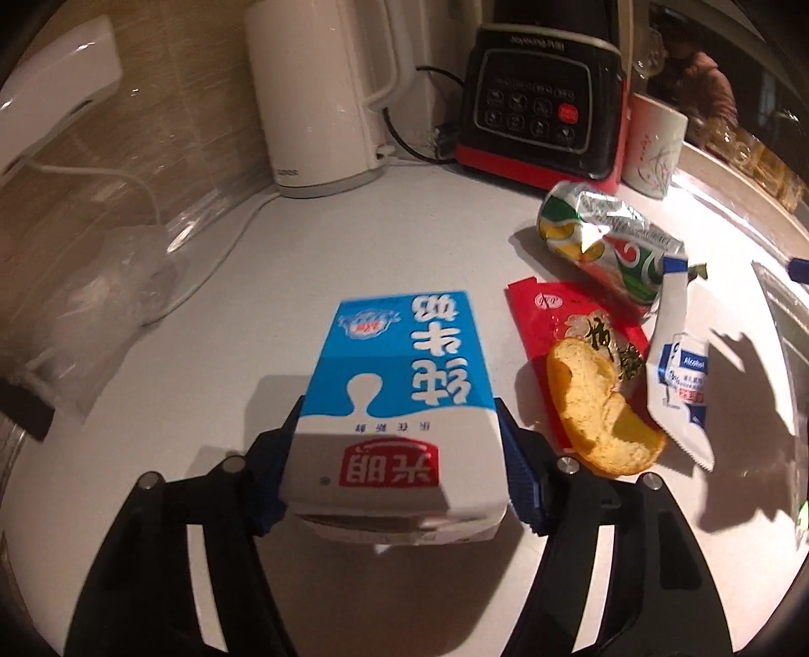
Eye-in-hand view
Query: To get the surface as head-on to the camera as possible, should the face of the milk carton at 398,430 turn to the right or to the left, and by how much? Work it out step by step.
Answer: Normal (right, down, forward): x=-0.07, y=-0.78, z=-0.62
Result: Turn it 6 degrees right
